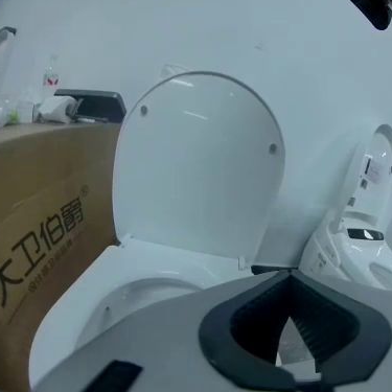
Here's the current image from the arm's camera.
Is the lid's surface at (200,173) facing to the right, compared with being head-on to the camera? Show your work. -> Normal (right, down, forward): [-0.22, 0.30, -0.93]
Result: nope
